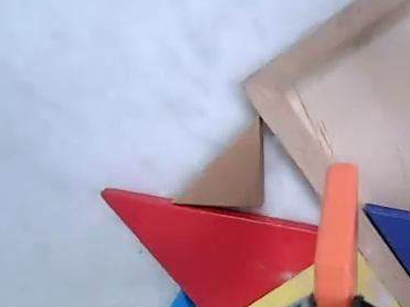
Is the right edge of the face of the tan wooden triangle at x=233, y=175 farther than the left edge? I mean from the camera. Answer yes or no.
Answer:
No
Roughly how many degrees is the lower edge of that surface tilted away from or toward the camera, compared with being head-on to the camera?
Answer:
16 degrees away from the camera
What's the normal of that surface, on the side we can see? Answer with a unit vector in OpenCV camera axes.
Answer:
[-0.25, 0.24, -0.94]
